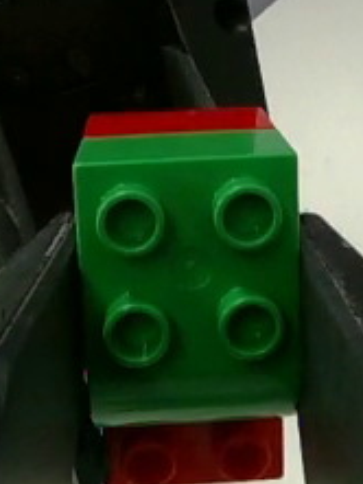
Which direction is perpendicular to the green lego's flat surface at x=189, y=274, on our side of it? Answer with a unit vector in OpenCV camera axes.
[0.02, 0.22, -0.98]
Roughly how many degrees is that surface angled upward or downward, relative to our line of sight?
Down by 15°
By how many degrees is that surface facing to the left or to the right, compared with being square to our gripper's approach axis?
Right by 3°
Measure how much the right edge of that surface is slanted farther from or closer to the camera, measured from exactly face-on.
Farther by 1°
